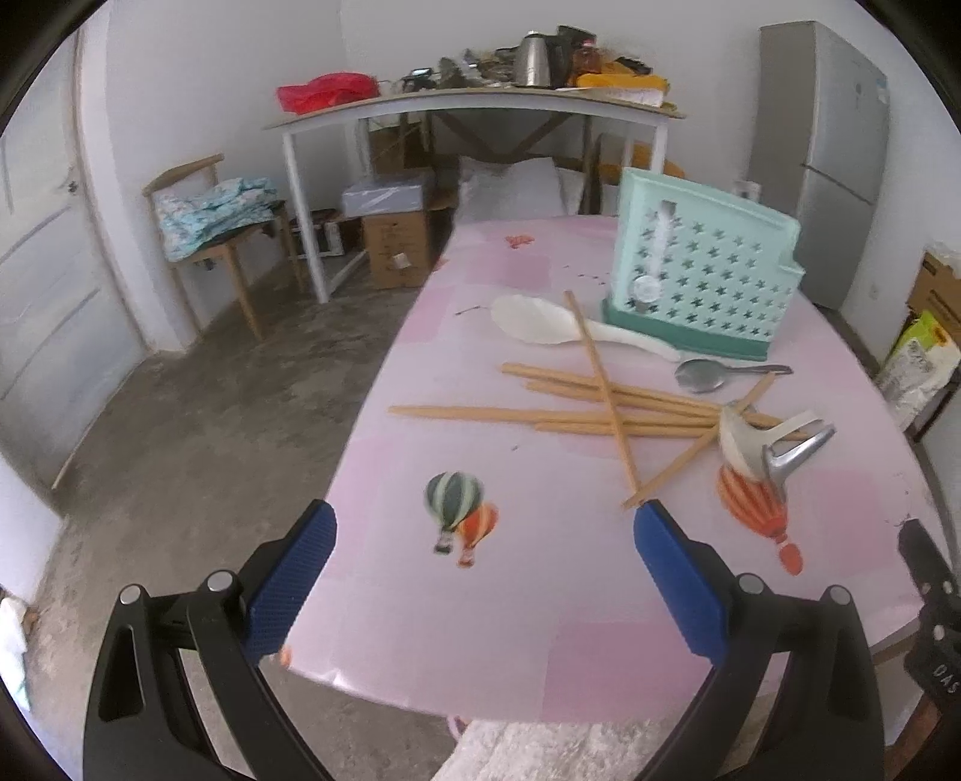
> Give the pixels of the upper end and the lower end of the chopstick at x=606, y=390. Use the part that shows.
x=567, y=290 and x=637, y=493
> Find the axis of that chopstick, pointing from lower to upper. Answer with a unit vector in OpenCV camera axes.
x=-0.03, y=-0.72, z=0.69
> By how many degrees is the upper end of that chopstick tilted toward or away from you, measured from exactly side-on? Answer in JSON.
{"direction": "away", "degrees": 44}
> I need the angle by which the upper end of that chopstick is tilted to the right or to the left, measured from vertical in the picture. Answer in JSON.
{"direction": "left", "degrees": 19}
